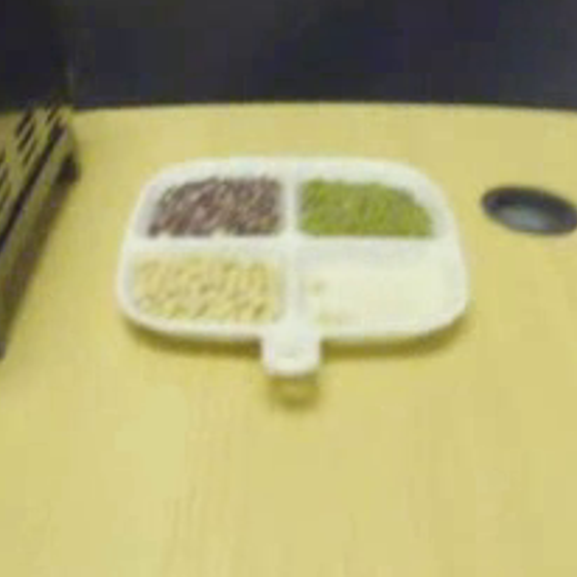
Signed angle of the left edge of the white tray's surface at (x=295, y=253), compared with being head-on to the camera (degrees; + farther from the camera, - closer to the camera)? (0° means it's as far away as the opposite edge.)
2
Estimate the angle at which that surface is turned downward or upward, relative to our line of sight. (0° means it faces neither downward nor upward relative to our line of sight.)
56° upward
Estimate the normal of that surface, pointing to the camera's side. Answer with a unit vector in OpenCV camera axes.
[-0.02, -0.81, -0.59]
